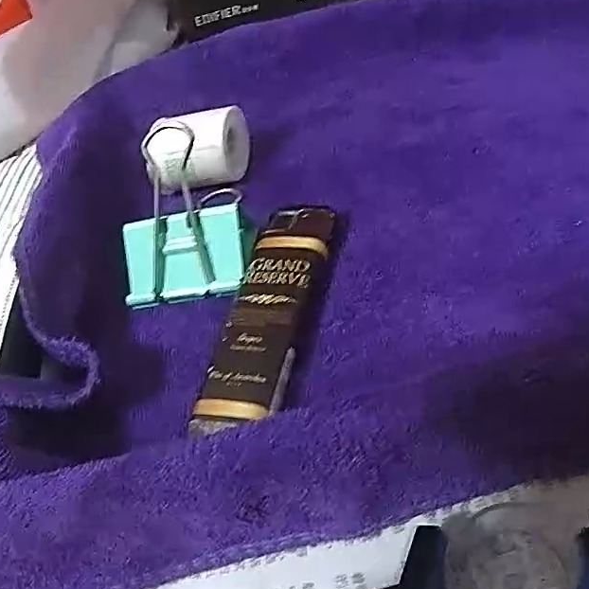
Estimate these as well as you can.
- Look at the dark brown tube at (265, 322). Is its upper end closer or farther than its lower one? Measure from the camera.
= farther
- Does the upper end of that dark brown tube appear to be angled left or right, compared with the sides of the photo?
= right
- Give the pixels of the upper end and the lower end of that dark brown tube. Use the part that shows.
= (314, 201) and (224, 447)
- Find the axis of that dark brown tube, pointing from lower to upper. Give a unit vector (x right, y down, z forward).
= [0.27, -0.75, 0.60]
